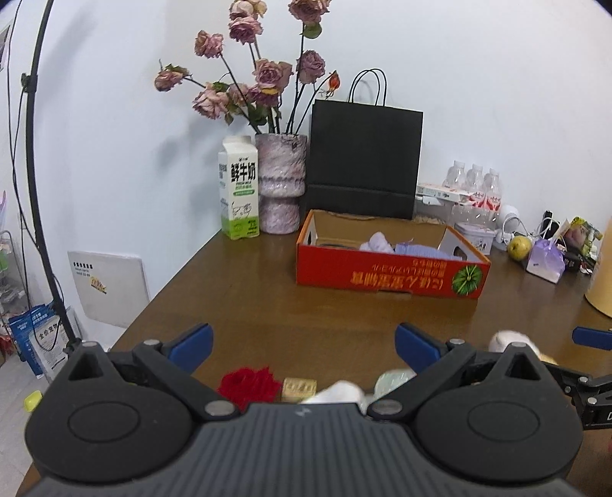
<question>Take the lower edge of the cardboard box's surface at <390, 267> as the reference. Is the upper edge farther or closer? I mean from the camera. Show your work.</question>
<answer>Normal (right, down, forward): [-0.11, 0.39, -0.91]
Result: Closer</answer>
